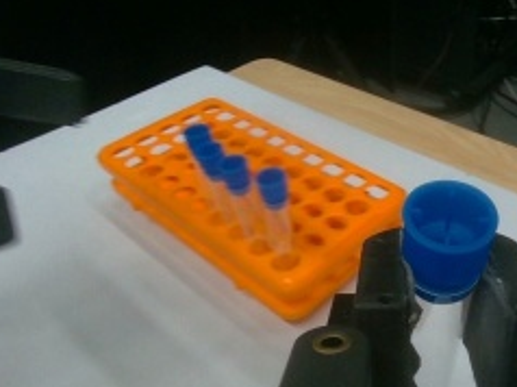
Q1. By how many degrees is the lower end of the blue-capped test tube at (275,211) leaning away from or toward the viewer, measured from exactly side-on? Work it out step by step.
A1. Ends: lower (280,253); upper (270,168)
Axis, upper to lower (right, down, forward): [0.10, 0.70, 0.71]
Result: 48° away.

